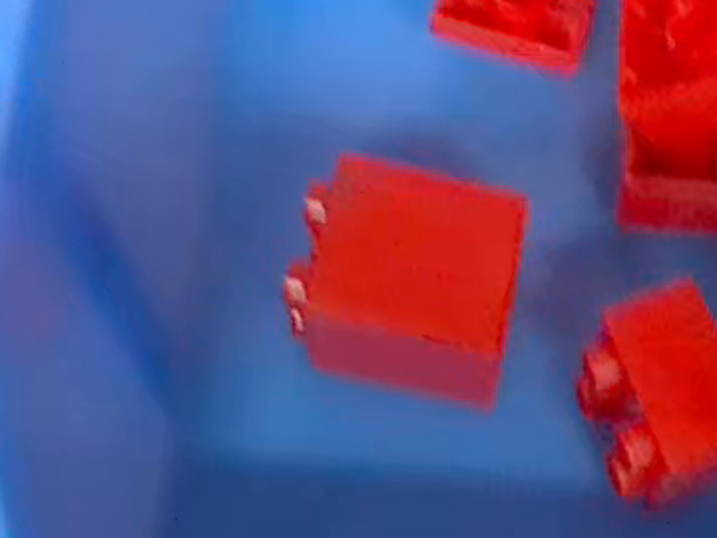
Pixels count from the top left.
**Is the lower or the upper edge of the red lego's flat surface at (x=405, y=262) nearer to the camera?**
The lower edge.

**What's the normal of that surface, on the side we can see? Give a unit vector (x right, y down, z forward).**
(-0.06, -0.37, -0.93)

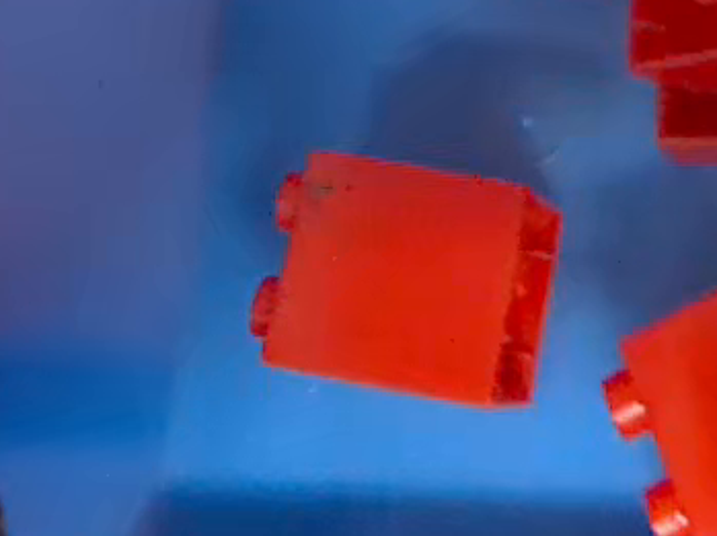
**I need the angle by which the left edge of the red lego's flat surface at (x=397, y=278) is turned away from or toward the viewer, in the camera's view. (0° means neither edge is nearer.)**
16 deg away from the viewer.

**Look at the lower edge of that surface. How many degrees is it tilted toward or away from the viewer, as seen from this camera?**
4 deg toward the viewer.

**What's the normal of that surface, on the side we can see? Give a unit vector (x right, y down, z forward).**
(-0.29, -0.08, -0.95)

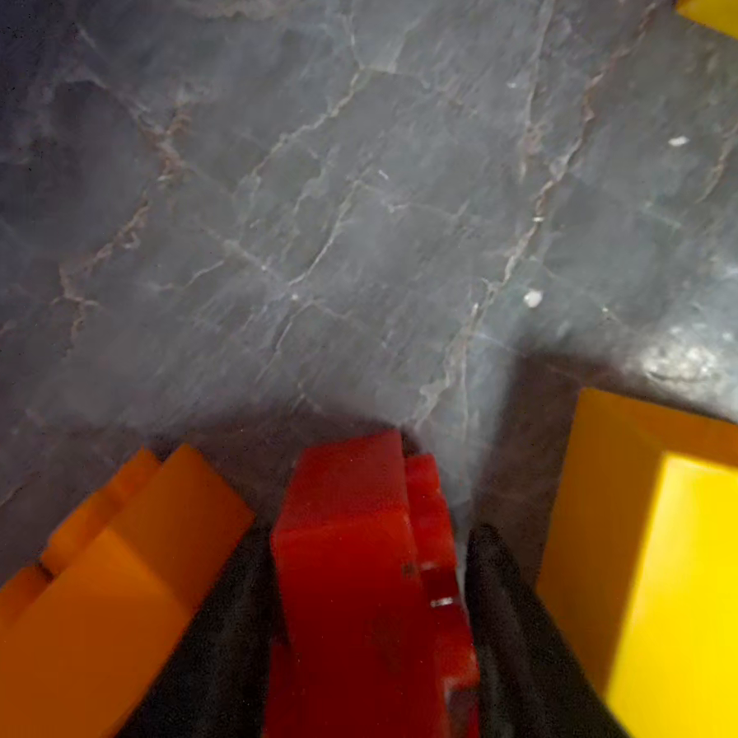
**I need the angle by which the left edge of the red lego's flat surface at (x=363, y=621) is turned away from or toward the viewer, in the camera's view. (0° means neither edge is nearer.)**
2 deg away from the viewer.

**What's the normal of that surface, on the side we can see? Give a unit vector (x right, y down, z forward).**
(-0.02, 0.25, -0.97)

